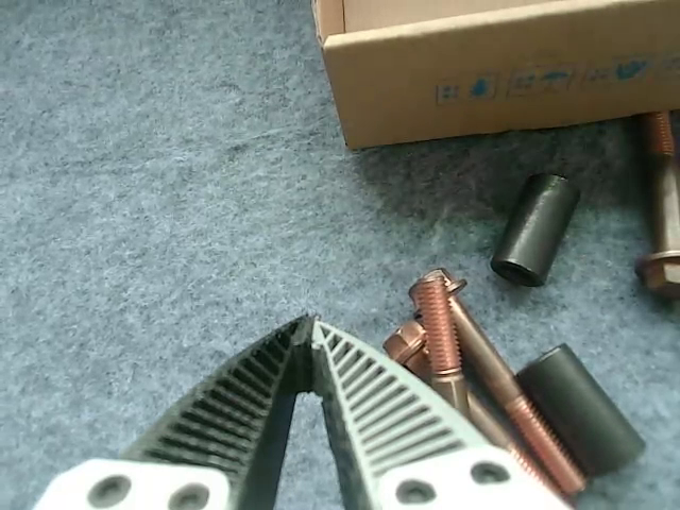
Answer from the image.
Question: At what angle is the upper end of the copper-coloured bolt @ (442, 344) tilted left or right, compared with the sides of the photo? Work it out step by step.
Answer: Ends: upper (427, 276); lower (459, 417)
Result: 13° left.

